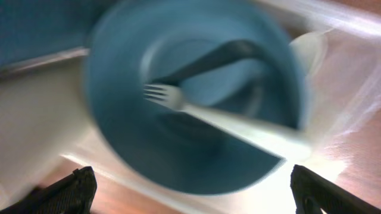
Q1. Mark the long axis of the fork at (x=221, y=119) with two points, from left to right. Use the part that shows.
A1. (x=144, y=87) and (x=309, y=156)

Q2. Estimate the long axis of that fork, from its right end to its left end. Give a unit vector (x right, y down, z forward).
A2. x=-0.71, y=-0.30, z=0.64

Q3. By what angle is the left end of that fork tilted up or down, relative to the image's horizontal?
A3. 23° up

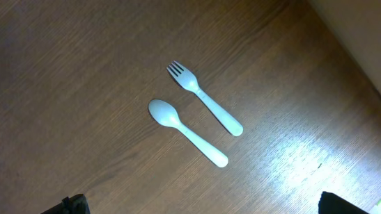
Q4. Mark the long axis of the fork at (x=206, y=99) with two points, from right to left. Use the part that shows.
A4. (x=241, y=134) and (x=170, y=64)

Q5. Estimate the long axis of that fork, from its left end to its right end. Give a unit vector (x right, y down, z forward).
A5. x=0.72, y=0.69, z=0.10

